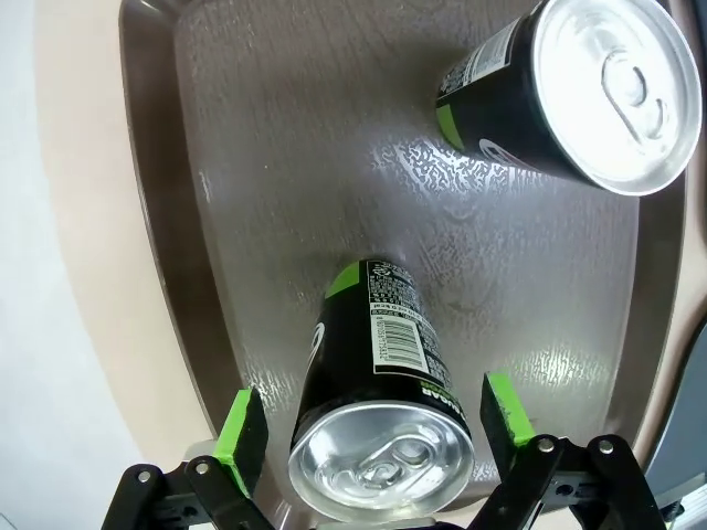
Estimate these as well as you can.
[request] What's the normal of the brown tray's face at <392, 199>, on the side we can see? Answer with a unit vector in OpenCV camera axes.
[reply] x=-0.01, y=0.32, z=-0.95
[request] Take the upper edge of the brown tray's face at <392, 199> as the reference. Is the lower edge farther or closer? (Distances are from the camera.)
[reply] Farther
